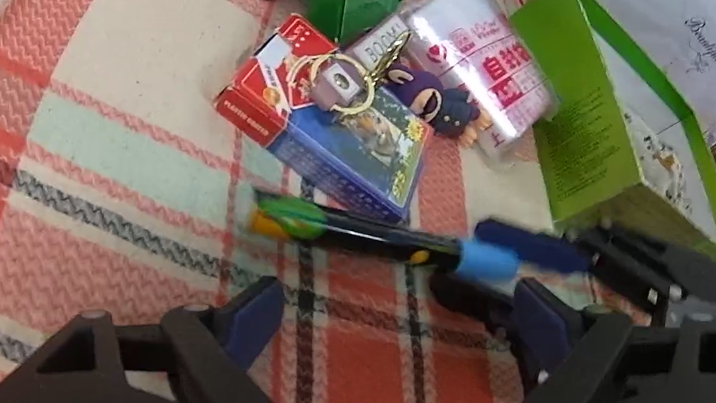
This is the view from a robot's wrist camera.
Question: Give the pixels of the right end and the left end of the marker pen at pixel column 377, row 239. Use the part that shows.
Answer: column 518, row 269 and column 236, row 205

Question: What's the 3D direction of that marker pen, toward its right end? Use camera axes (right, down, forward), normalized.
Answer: (0.86, 0.23, 0.45)

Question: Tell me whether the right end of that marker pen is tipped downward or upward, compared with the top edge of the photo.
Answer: Down

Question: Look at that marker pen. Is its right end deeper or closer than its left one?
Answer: Deeper

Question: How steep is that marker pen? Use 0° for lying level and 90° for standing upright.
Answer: 3°

